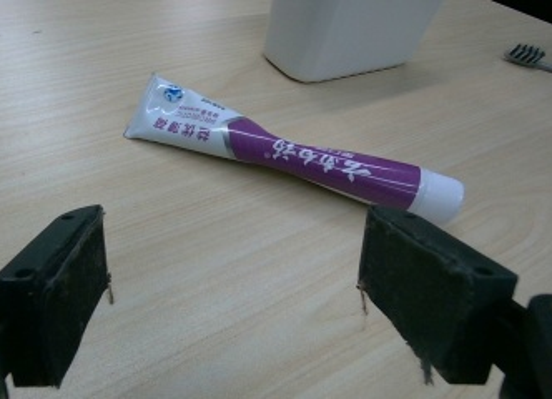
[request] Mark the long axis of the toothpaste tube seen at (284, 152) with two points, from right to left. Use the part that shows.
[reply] (459, 209) and (131, 103)
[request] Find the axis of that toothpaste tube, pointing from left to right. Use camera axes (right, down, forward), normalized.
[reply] (0.94, 0.34, -0.05)
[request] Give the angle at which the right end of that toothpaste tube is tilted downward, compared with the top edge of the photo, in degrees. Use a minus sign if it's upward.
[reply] 18
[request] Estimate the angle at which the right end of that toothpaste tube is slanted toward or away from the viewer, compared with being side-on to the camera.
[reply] Toward the viewer by 5 deg.
